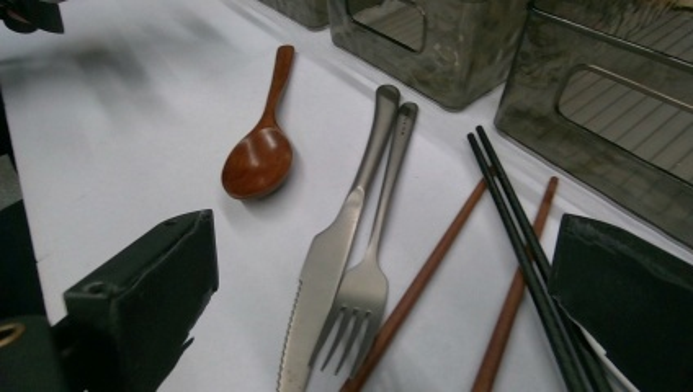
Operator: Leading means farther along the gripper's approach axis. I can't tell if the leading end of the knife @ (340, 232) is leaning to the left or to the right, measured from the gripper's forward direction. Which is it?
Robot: Right
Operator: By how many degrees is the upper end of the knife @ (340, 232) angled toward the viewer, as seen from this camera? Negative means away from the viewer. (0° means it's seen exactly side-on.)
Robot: -34
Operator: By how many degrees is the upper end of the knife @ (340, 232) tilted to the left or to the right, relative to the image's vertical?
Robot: Right by 22 deg
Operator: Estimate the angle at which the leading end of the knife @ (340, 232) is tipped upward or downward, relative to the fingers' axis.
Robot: Up by 36 deg
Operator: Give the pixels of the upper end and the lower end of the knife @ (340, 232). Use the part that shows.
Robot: (399, 88) and (276, 389)
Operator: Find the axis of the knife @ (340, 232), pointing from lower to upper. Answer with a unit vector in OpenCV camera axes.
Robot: [0.33, -0.76, 0.56]
